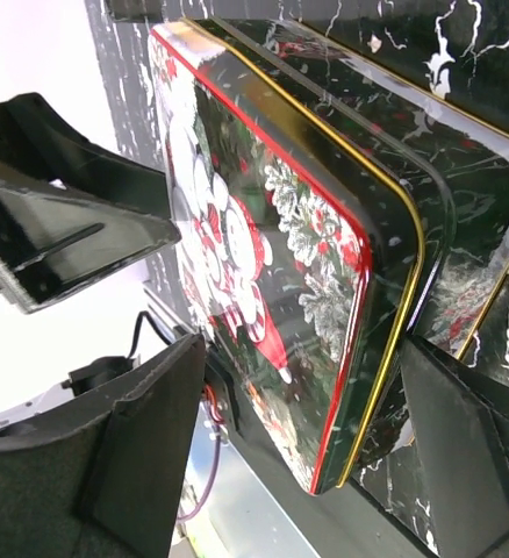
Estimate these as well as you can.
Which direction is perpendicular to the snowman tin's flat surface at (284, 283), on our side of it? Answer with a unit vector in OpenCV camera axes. x=-0.88, y=0.30, z=-0.36
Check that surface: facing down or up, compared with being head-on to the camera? down
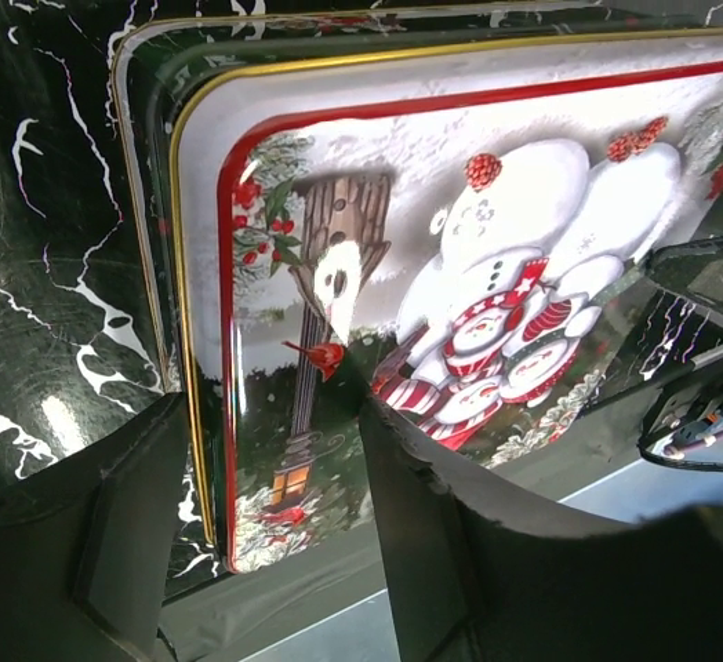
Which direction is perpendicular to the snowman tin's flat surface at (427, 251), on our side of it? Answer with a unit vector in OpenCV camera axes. x=0.50, y=0.61, z=-0.61
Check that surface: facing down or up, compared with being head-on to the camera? down
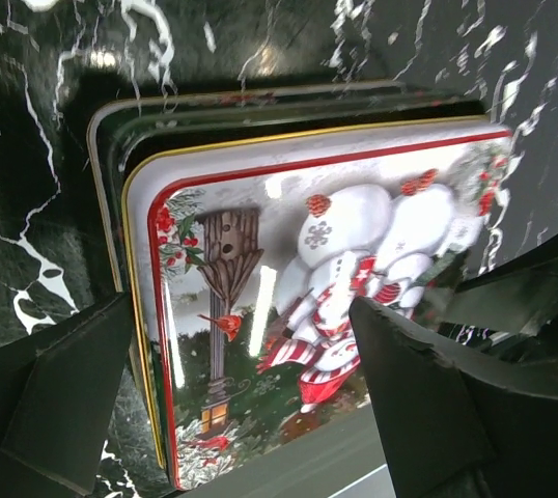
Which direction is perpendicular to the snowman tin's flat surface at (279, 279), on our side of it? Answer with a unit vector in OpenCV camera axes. x=0.49, y=0.50, z=-0.71
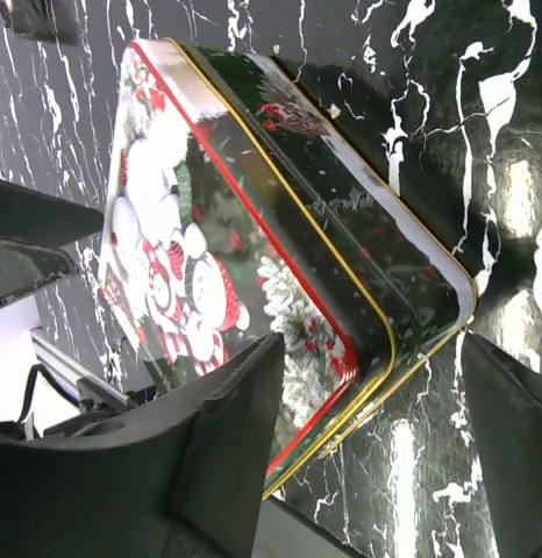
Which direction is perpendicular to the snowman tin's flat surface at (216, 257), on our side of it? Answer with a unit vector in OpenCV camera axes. x=-0.80, y=0.24, z=-0.55
